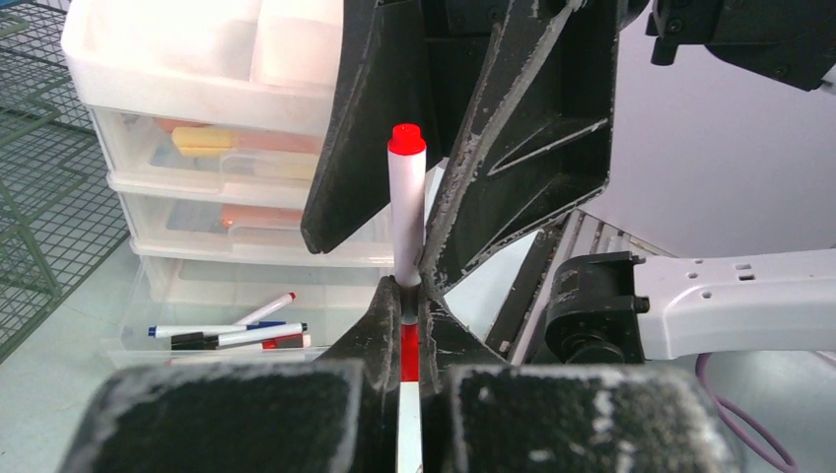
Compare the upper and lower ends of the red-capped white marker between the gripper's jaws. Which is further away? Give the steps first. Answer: Ends: upper (x=408, y=124); lower (x=407, y=298)
Axis, lower to upper (right, down, forward): x=0.02, y=-0.83, z=-0.56
Result: the lower end
